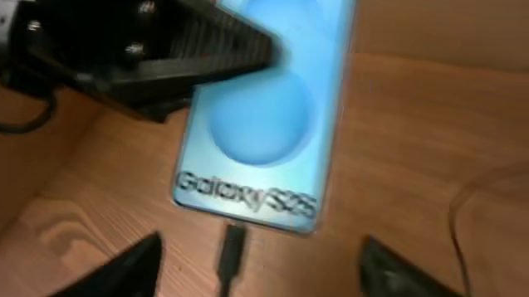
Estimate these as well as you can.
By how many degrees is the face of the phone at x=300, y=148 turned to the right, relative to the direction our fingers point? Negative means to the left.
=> -11
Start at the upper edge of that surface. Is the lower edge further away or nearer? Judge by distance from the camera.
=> Nearer.
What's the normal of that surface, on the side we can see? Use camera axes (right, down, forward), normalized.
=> (-0.15, -0.19, -0.97)
